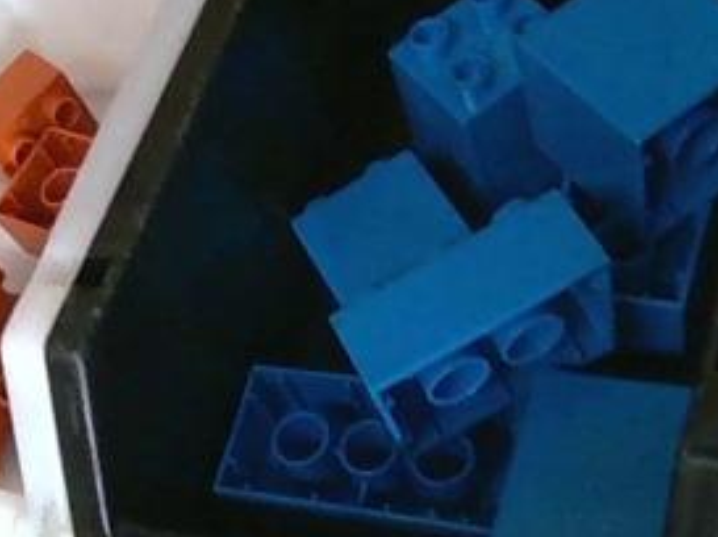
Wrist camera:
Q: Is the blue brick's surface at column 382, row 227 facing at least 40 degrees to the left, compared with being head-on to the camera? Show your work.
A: Normal (right, down, forward): [-0.27, -0.55, -0.79]
Result: No.
